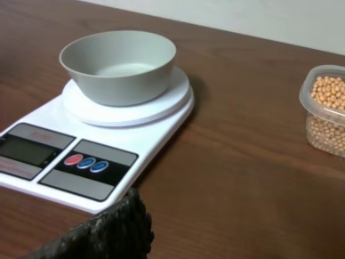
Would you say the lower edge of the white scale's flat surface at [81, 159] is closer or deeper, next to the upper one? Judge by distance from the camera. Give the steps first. Normal (right, down, forward): x=-0.15, y=-0.69, z=-0.71
Result: closer
